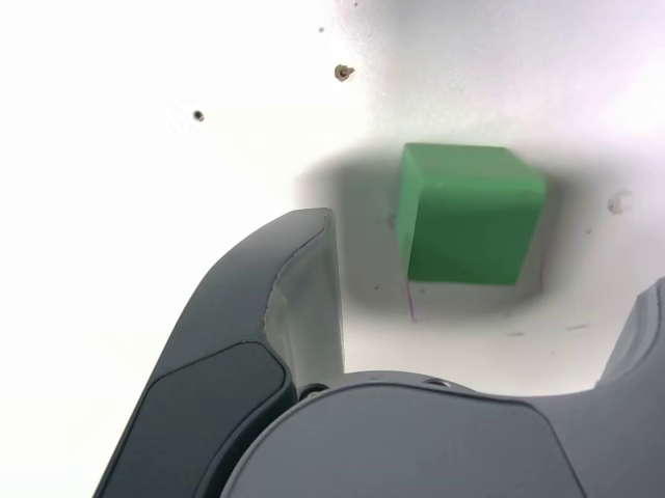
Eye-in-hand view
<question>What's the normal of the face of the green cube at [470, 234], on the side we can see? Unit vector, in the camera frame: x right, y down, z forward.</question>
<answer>(-0.01, 0.50, -0.87)</answer>
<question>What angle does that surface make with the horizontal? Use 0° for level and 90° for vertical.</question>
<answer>1°</answer>
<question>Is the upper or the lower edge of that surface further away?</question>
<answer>The lower edge</answer>
